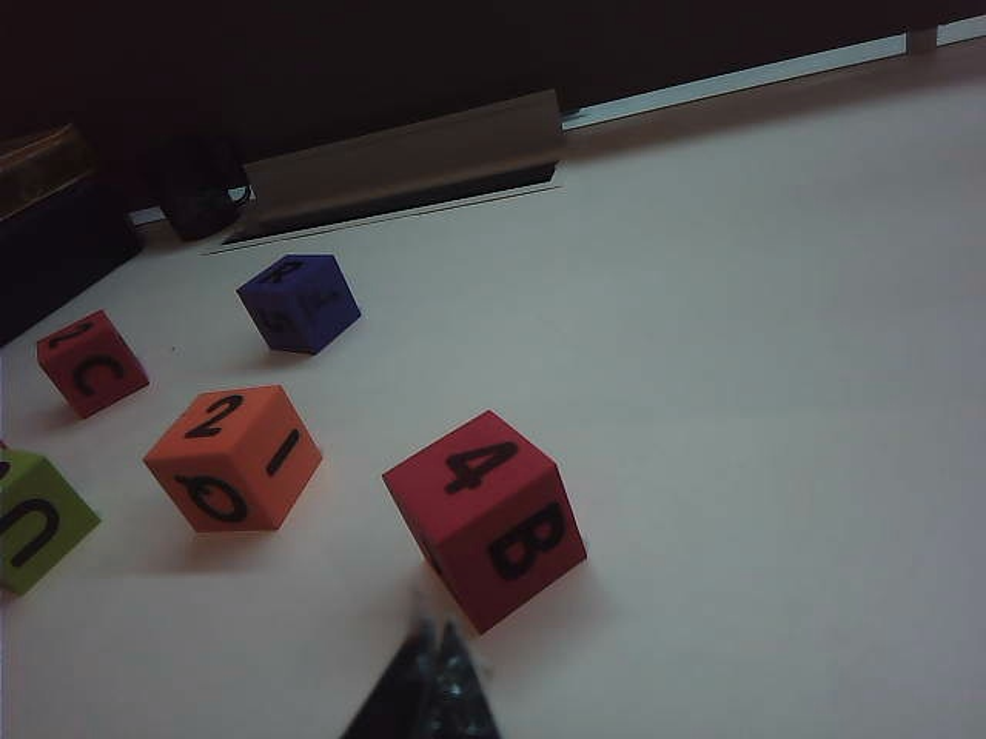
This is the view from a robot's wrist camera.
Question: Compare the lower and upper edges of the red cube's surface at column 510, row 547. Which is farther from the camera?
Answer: the lower edge

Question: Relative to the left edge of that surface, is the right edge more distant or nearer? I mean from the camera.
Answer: more distant

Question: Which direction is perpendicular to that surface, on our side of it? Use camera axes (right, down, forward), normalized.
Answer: (0.47, 0.34, -0.81)

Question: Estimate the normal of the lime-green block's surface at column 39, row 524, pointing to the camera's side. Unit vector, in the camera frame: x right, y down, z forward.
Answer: (0.86, 0.02, -0.51)

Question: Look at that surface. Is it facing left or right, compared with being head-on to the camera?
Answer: right

